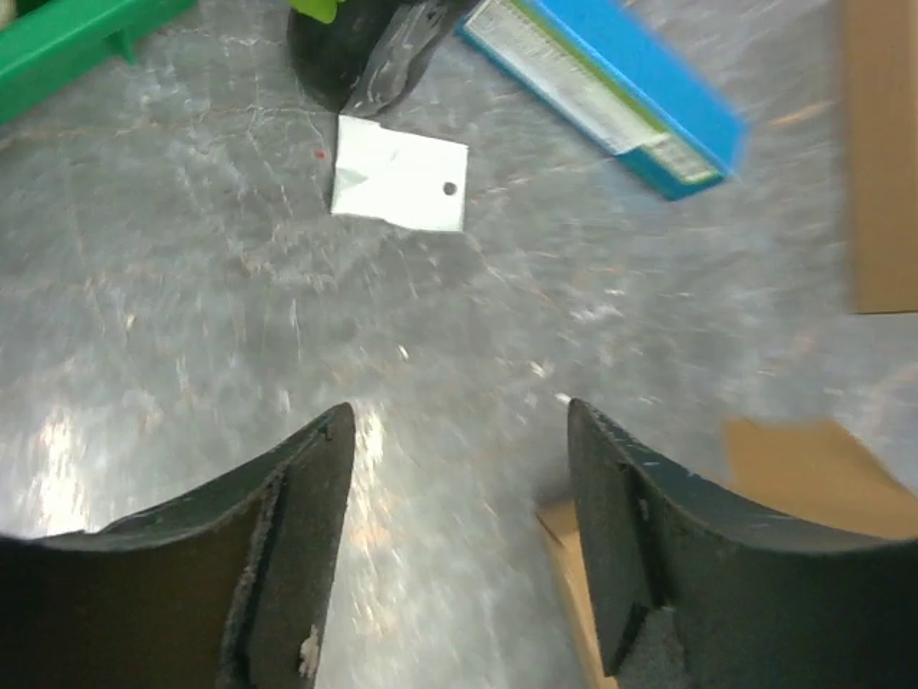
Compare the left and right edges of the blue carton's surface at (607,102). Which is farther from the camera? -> Left
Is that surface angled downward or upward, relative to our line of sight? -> Down
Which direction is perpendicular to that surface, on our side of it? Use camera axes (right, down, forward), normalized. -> x=-0.34, y=0.90, z=-0.29
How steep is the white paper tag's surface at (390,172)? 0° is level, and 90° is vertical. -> 4°
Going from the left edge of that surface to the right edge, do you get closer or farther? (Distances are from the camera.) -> Farther
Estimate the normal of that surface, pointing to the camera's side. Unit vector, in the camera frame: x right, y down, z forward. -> x=0.36, y=-0.02, z=-0.93
